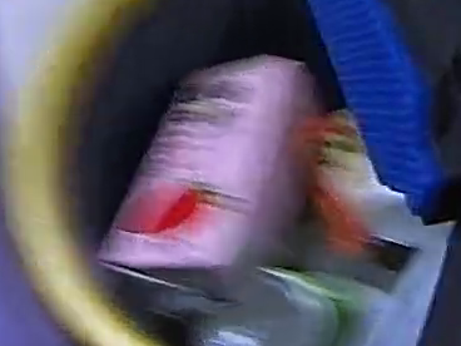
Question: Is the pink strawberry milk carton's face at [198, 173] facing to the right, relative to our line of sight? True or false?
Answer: False.

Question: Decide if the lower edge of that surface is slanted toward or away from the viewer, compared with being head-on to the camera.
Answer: Toward.

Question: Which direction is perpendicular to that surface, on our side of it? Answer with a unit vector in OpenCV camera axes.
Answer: [-0.36, -0.65, -0.67]

